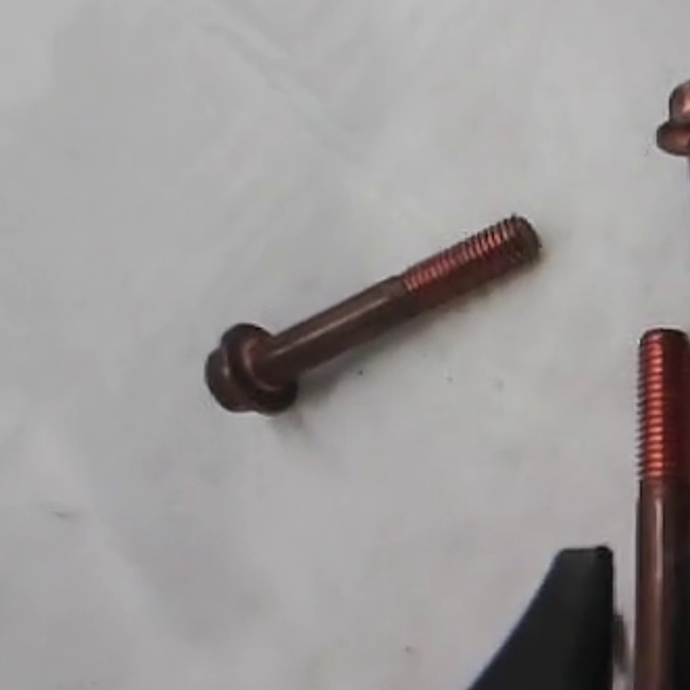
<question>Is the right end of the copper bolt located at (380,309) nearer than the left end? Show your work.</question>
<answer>Ends: right (535,232); left (211,392)
Axis, left to right (right, down, forward): (0.76, -0.39, -0.53)
Result: Yes</answer>
